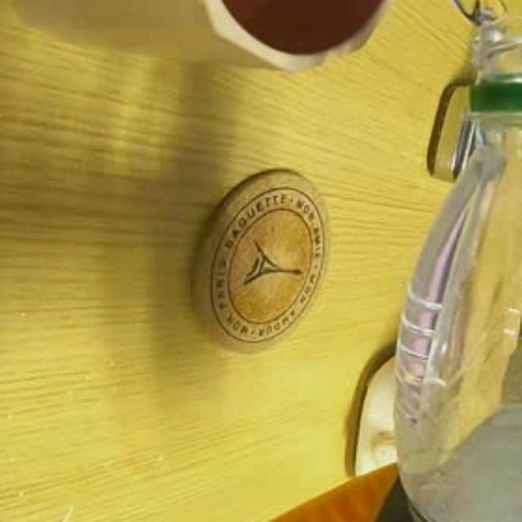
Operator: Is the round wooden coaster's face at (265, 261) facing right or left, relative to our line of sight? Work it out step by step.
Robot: Normal (right, down, forward): (0.68, 0.11, -0.72)
Result: Right
